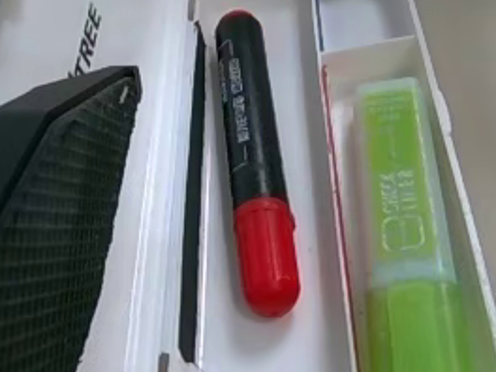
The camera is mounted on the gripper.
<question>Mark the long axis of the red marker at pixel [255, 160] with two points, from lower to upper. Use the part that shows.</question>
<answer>[274, 317] and [237, 10]</answer>
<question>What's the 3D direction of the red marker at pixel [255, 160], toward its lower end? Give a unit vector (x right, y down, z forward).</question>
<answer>[0.10, 0.80, -0.59]</answer>
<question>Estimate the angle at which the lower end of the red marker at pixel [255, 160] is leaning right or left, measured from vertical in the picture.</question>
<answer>Right by 7°</answer>
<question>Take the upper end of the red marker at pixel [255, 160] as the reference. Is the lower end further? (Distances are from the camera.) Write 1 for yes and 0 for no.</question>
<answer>0</answer>
